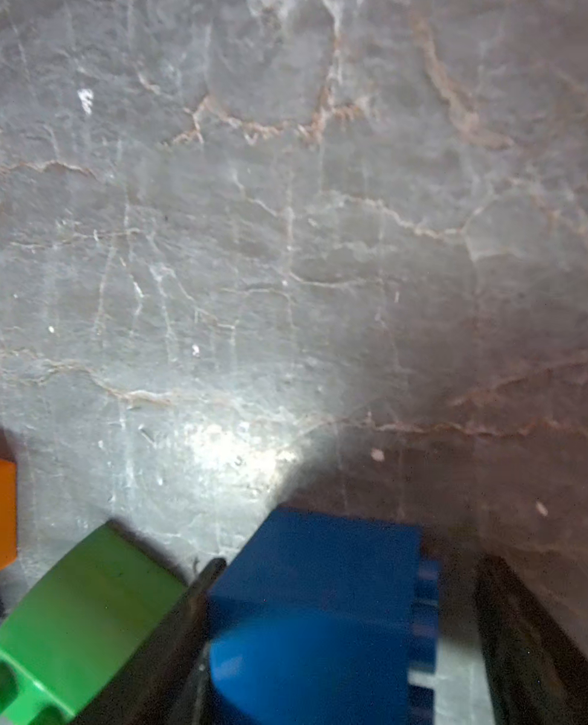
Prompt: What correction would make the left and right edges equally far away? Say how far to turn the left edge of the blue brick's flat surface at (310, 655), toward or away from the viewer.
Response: Turn it toward the viewer by 16 deg

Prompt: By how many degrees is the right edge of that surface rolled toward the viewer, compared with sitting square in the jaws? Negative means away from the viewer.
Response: 9

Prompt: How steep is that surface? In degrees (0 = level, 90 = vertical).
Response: 7 deg

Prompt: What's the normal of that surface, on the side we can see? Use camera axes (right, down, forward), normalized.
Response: x=-0.28, y=0.06, z=-0.96

